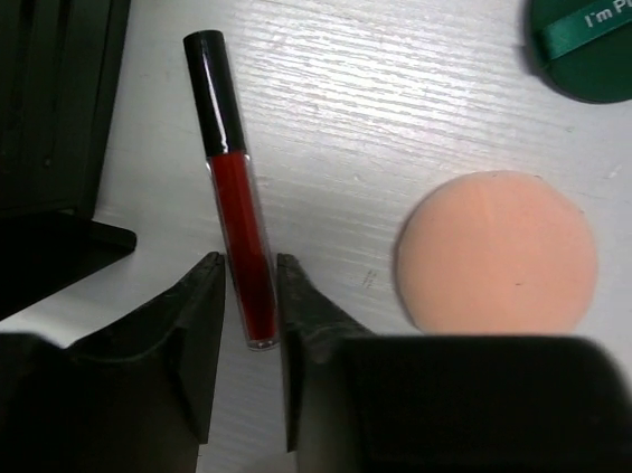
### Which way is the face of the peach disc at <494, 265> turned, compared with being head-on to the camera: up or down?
down

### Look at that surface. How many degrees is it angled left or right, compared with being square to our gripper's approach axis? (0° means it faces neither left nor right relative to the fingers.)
7 degrees left

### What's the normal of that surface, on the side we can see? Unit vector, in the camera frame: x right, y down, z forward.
(0.02, 0.17, -0.99)

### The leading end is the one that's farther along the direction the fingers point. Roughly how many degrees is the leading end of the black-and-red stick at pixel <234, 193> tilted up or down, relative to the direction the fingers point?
45 degrees up

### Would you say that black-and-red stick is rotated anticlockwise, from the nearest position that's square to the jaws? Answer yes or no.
yes

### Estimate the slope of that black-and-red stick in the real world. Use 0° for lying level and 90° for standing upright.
1 degree

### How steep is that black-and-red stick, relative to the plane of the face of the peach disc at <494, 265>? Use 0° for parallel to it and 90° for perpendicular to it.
0 degrees

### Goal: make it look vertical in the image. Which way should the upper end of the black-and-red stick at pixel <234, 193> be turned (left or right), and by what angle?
turn it 12 degrees right

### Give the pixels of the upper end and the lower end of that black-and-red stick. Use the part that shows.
<201, 30> and <266, 348>

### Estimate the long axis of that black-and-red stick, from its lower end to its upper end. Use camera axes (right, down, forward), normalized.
(-0.18, -0.97, -0.16)

